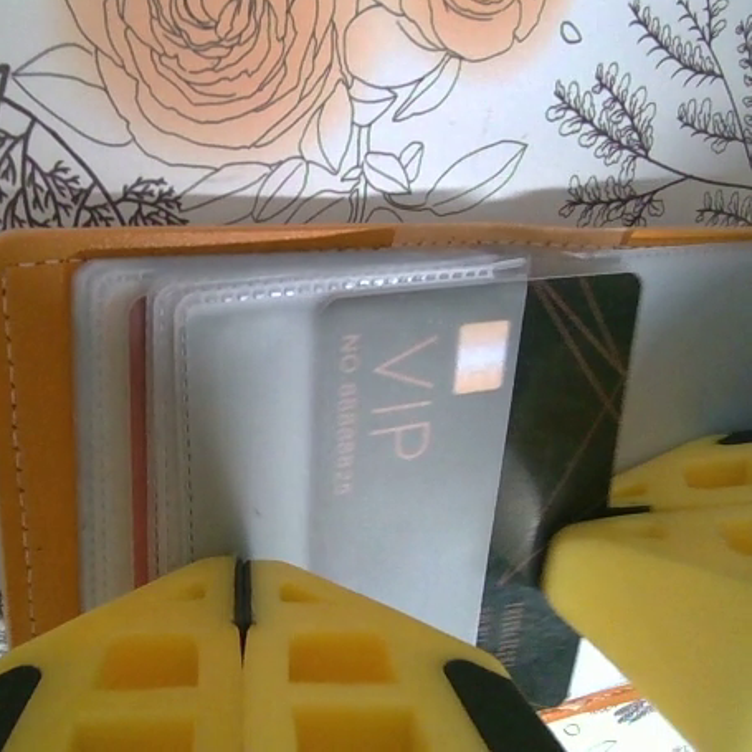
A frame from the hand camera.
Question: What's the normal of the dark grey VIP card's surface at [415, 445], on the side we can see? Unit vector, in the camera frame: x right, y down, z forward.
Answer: (0.48, 0.33, -0.81)

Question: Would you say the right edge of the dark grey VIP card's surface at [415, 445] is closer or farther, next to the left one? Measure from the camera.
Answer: Farther

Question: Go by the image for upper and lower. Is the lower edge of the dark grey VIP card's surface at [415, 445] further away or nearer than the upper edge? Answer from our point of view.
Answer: Further away

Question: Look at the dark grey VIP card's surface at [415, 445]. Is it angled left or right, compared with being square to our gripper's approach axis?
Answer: Right

